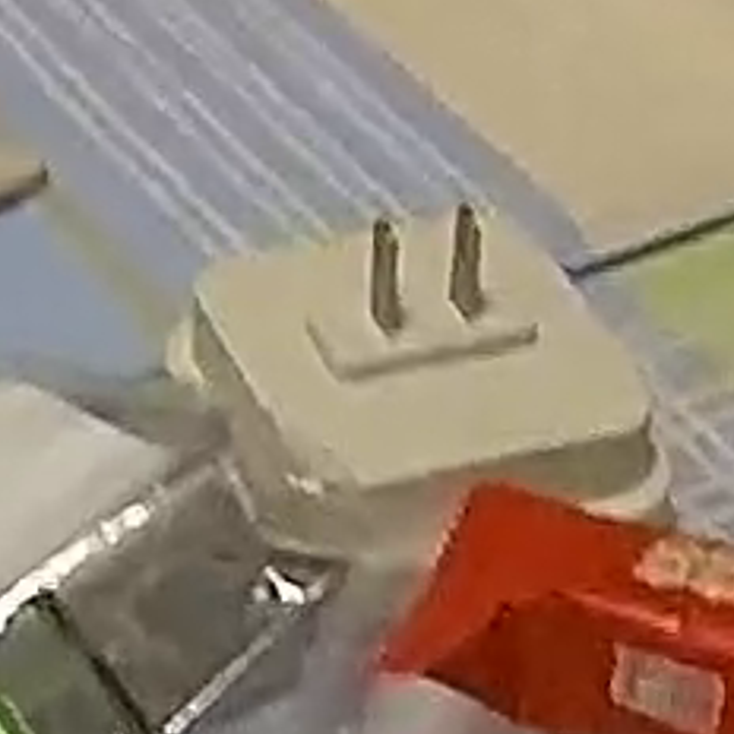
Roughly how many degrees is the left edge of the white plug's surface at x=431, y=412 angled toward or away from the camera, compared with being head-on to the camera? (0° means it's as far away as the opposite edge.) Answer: toward by 6°
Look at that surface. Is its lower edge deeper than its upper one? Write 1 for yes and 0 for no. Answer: 0
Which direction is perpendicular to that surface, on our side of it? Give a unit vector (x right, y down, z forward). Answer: (0.05, -0.74, -0.67)
